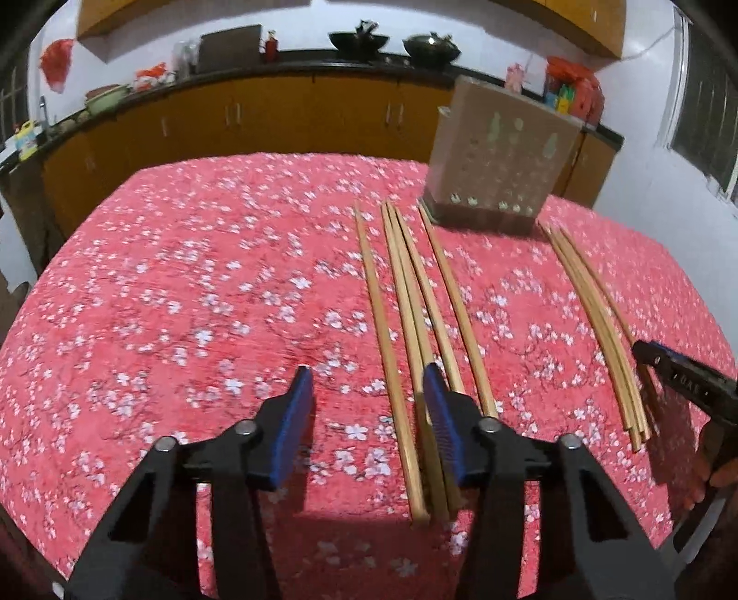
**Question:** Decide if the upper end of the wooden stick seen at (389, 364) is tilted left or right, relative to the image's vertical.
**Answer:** left

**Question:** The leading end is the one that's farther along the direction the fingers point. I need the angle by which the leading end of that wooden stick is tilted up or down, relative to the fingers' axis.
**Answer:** 33° up

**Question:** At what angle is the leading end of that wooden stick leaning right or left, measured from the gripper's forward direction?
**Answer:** 9° left

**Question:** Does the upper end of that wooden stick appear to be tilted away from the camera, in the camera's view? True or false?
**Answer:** true

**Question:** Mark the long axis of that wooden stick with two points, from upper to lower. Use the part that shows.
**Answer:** (355, 203) and (421, 523)

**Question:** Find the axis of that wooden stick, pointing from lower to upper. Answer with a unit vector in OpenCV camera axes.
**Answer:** (-0.14, -0.74, 0.66)

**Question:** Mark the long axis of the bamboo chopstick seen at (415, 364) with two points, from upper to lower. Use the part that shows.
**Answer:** (383, 203) and (438, 524)

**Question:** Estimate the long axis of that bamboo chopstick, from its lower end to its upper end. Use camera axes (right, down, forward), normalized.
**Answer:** (-0.07, -0.76, 0.64)

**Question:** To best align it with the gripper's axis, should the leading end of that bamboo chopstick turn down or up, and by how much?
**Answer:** turn it 34° down

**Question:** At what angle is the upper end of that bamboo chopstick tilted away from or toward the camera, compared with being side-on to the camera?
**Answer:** 37° away

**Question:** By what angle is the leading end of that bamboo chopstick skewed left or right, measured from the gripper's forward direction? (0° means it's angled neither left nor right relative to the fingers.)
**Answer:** 5° left

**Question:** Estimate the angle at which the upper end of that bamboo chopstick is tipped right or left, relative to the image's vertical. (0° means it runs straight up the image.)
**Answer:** 10° left

